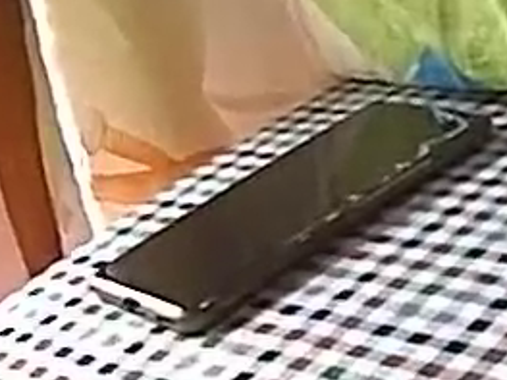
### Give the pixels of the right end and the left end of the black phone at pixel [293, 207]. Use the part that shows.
[478, 97] and [116, 324]

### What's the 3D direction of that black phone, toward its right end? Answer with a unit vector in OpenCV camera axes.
[0.79, -0.43, 0.43]

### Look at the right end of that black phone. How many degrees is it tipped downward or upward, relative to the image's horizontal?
Upward by 32 degrees.

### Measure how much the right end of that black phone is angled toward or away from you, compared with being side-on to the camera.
Away from me by 27 degrees.

